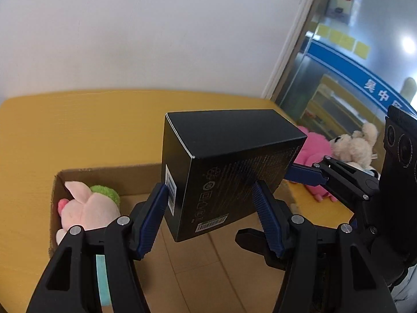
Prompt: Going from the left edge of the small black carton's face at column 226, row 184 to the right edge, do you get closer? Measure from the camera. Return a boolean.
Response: false

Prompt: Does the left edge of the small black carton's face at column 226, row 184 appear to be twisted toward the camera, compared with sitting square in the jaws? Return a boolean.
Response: true

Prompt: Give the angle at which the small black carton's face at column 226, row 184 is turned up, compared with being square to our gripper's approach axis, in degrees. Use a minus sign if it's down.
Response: -22

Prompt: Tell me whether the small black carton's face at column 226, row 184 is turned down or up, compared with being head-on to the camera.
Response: down

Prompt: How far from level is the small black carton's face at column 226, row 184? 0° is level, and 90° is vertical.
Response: 83°

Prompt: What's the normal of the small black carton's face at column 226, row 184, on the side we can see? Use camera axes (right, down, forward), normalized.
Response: (0.42, 0.62, -0.66)

